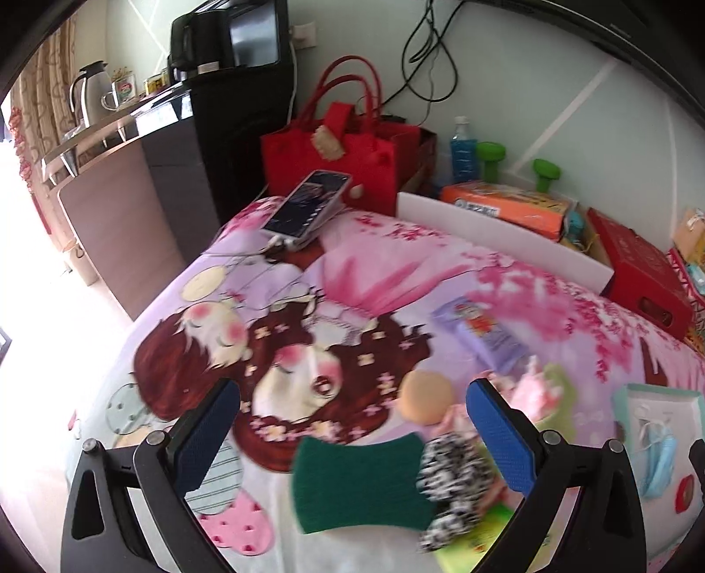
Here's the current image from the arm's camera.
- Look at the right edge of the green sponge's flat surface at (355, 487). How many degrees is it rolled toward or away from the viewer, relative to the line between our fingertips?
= toward the viewer by 4 degrees
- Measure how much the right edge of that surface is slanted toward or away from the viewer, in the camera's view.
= toward the viewer by 2 degrees
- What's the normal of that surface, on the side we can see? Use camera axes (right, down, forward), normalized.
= [-0.05, -0.69, -0.72]
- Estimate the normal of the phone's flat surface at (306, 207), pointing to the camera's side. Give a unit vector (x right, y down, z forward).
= [-0.09, -0.54, -0.84]
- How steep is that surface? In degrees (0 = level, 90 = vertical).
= 13 degrees
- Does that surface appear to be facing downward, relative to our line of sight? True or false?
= false
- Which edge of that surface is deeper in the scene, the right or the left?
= the left edge
